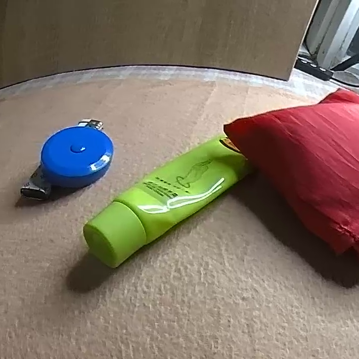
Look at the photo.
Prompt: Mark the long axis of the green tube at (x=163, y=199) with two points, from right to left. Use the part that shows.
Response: (x=240, y=149) and (x=92, y=257)

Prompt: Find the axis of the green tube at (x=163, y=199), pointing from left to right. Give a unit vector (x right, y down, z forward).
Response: [0.60, -0.40, 0.69]

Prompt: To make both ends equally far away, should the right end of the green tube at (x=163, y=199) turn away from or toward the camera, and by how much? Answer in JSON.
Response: {"turn": "toward", "degrees": 43}

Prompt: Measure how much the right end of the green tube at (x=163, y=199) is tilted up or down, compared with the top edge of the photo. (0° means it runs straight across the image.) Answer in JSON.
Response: {"direction": "up", "degrees": 36}

